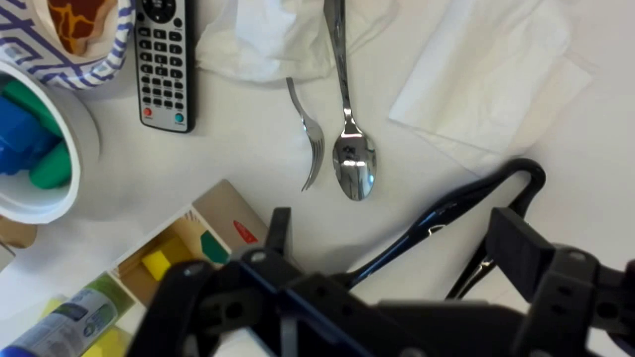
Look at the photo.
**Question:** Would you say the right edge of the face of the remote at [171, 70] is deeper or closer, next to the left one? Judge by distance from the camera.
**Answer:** Closer

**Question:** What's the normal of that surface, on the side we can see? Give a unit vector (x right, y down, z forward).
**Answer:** x=-0.23, y=0.36, z=-0.91

